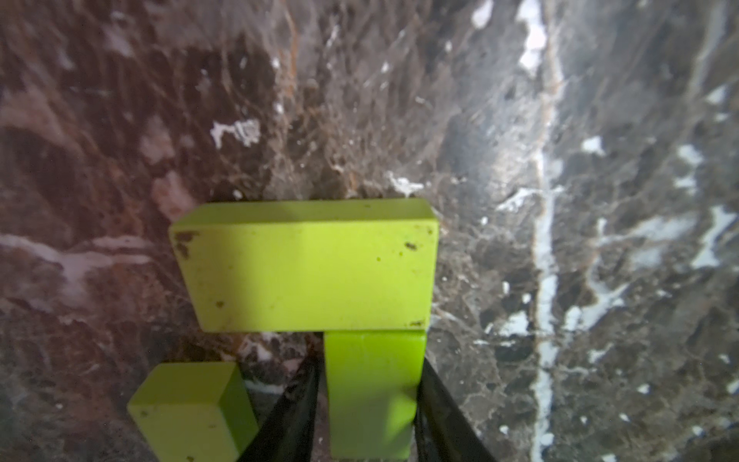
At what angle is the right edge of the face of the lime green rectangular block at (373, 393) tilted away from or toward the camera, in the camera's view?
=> away by 4°
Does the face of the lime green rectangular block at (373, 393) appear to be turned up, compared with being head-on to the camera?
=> no
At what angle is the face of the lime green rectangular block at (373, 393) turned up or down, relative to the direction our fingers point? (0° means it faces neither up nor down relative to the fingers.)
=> up by 4°
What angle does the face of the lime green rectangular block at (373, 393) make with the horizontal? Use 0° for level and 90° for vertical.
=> 2°
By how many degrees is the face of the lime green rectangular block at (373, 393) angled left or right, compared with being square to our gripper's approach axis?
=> right by 1°
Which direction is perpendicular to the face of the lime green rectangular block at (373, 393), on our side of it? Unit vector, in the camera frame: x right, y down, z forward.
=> [0.03, 0.41, -0.91]
